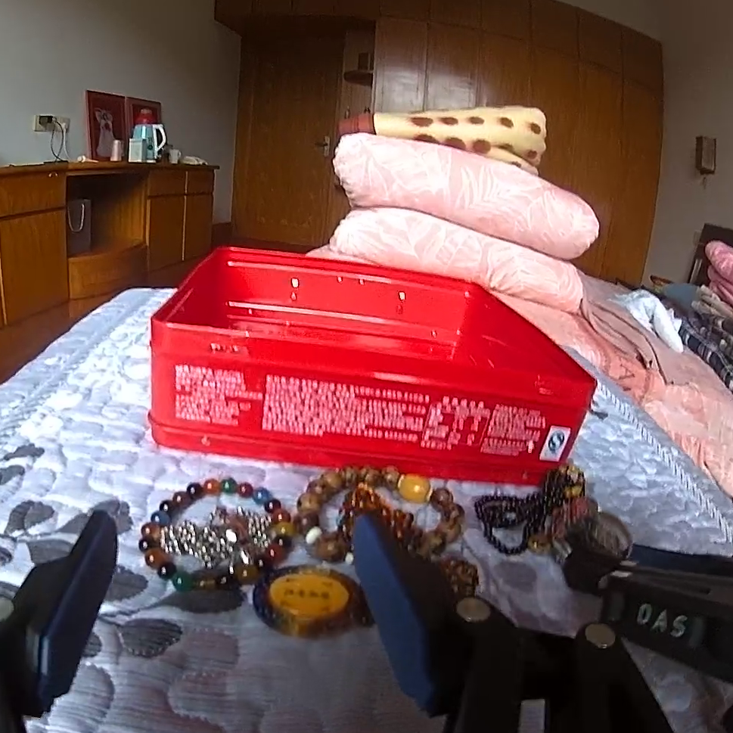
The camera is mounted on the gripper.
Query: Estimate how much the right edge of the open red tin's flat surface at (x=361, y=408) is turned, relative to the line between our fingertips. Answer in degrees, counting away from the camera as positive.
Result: -8
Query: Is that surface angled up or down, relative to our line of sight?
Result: down
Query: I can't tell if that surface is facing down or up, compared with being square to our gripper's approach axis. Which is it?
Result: down
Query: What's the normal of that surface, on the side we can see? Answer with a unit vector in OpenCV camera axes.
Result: x=0.13, y=0.38, z=-0.91
